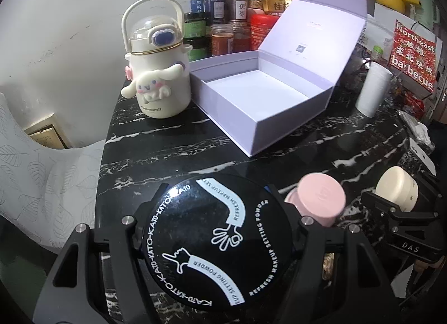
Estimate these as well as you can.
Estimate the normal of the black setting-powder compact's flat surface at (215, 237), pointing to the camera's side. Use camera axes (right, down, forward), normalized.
x=0.01, y=-0.55, z=-0.83
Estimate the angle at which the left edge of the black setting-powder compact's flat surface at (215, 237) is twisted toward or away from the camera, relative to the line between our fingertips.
away by 2°
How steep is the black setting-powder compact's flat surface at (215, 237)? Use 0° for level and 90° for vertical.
3°
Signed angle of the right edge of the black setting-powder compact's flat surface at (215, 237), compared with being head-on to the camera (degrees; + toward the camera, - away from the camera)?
2
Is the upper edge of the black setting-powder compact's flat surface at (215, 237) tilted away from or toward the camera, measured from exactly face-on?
away
